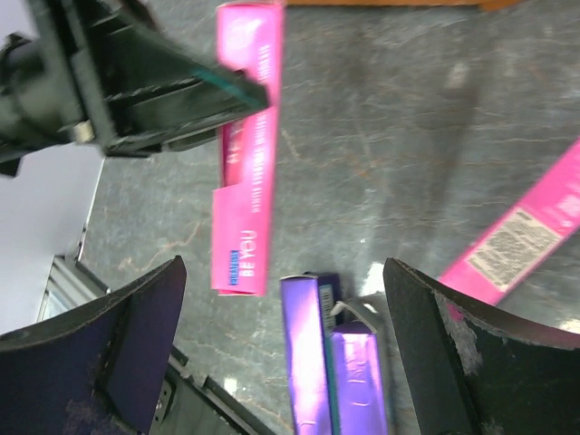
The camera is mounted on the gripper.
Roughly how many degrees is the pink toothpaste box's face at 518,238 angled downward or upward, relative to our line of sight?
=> upward by 1 degree
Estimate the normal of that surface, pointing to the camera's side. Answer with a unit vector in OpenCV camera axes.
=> x=-0.55, y=-0.07, z=-0.83
